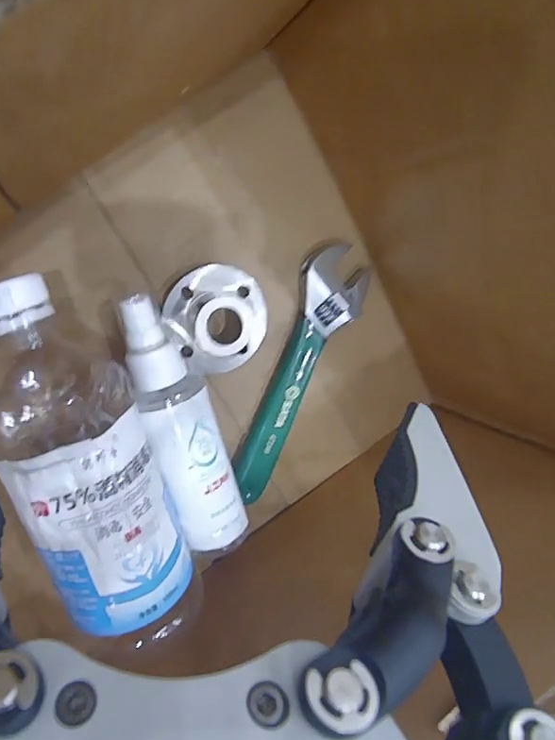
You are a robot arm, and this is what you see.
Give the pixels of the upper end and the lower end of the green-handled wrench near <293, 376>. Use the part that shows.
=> <352, 246> and <236, 498>
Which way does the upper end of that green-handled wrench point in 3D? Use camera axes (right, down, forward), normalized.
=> (0.40, -0.91, -0.06)
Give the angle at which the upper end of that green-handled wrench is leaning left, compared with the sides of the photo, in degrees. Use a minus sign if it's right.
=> -25
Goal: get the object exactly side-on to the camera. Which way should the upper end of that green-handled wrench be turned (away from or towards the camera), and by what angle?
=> Turn it away from the camera by 4°
